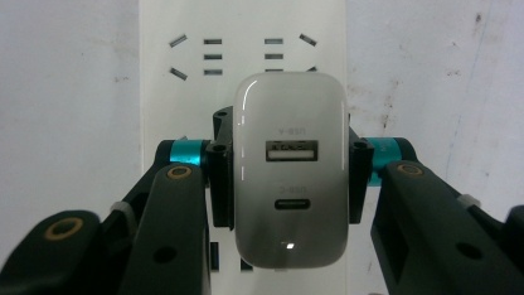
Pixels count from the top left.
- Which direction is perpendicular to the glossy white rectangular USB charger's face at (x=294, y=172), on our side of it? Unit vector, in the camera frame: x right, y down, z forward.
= [-0.04, 0.04, -1.00]
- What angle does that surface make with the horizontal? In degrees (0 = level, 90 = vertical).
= 5°.
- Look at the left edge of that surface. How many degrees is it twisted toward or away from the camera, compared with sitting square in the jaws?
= Away by 4°.
